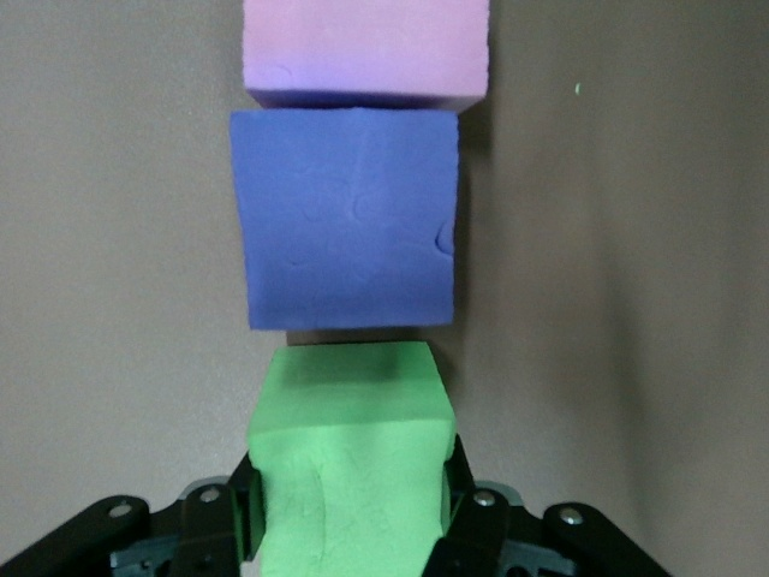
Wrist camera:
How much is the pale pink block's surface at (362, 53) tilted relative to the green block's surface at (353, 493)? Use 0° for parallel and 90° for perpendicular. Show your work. Normal (right, down, forward): [0.06, 0.26, -0.96]
Other normal: [0.08, 0.16, -0.98]
Result: 6°.
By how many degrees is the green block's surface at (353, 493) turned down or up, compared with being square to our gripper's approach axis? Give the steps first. Normal (right, down, forward): [0.08, 0.16, -0.98]
Fingers: [0.01, -0.08, 1.00]
Result: Down by 5°.
